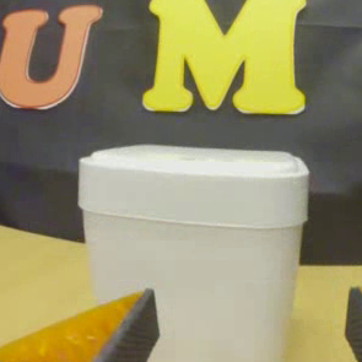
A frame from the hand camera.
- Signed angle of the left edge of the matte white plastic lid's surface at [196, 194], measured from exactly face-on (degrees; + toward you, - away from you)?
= -11
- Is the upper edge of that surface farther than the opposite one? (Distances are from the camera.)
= No.
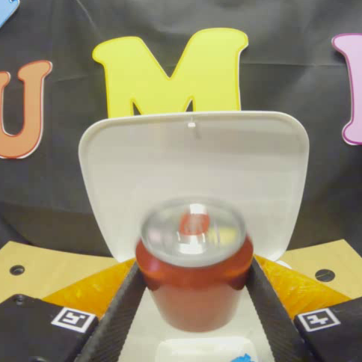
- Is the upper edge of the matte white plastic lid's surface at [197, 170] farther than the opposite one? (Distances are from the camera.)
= No.
